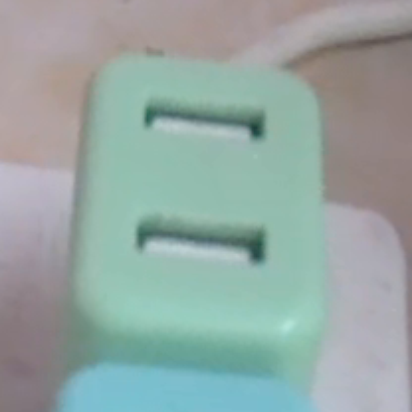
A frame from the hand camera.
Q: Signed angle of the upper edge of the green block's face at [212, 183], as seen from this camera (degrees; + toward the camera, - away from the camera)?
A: -51
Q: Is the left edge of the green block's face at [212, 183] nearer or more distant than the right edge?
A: nearer
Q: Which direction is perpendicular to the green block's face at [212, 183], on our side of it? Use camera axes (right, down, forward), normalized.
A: x=0.16, y=-0.76, z=-0.63
